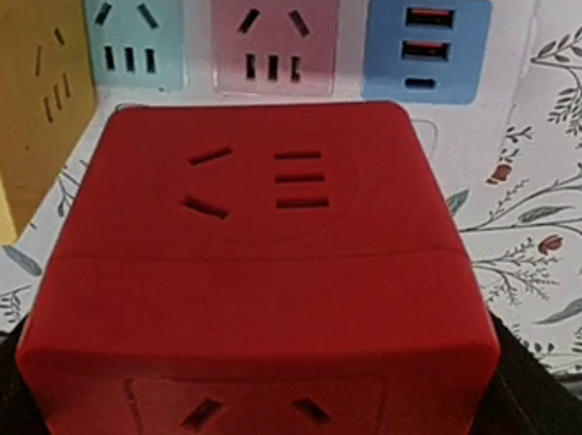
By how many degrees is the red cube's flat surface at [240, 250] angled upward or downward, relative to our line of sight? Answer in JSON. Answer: {"direction": "up", "degrees": 44}
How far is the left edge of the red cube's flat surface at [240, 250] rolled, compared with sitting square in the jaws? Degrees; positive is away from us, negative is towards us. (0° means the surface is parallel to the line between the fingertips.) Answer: 0
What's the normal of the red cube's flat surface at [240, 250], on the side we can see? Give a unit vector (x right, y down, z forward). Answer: [0.02, -0.73, -0.68]
